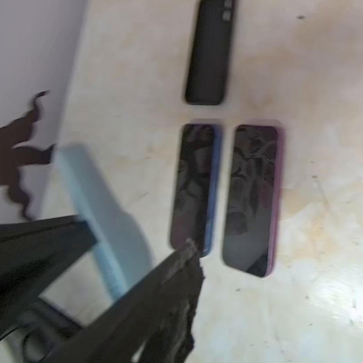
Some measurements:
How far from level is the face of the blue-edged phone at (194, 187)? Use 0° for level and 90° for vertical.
2 deg

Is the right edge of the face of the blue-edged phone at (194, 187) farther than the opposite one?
no

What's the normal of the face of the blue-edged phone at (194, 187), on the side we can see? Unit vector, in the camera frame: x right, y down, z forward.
(-0.81, 0.03, -0.59)

